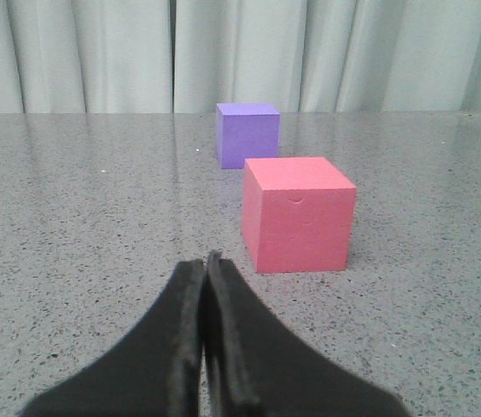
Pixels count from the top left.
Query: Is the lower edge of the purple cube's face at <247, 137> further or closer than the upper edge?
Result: Further.
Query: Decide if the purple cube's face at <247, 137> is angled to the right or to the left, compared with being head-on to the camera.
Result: To the right.
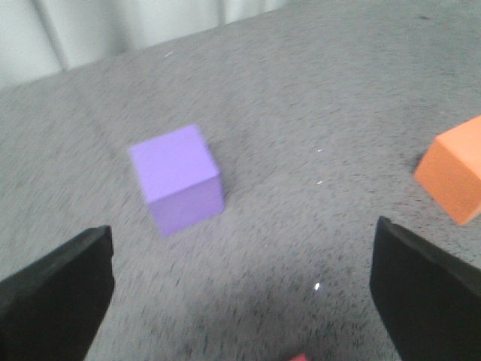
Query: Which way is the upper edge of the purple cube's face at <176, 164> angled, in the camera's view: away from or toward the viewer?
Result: Away from the viewer.
